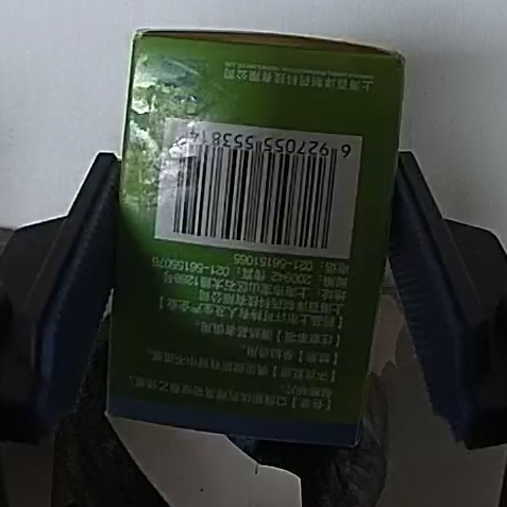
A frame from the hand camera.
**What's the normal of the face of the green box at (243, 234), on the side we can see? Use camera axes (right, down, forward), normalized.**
x=-0.07, y=0.21, z=-0.98

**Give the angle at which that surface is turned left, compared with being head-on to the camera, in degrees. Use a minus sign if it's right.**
5

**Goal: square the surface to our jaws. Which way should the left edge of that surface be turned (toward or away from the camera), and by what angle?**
turn it toward the camera by 3 degrees

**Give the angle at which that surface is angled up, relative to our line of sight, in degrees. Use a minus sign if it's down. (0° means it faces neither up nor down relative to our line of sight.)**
-10

